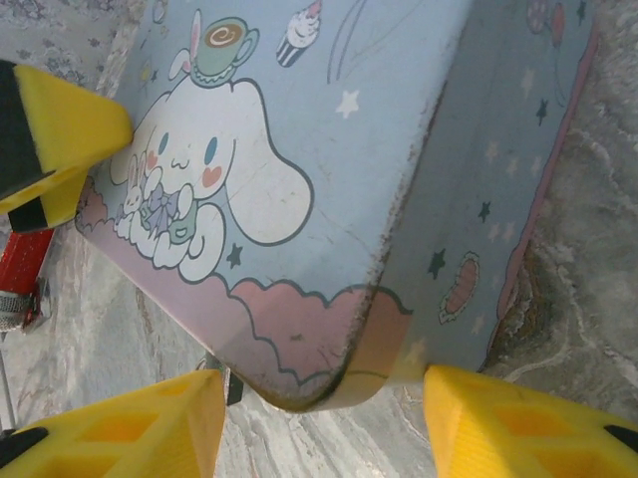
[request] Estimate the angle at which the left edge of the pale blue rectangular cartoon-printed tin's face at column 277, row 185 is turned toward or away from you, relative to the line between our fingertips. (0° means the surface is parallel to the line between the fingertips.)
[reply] Away by 40 degrees.
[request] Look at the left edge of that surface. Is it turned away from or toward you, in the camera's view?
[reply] Away.
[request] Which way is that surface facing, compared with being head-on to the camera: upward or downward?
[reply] Up.
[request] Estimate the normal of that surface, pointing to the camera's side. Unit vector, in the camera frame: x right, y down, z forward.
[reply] x=-0.65, y=-0.21, z=-0.73
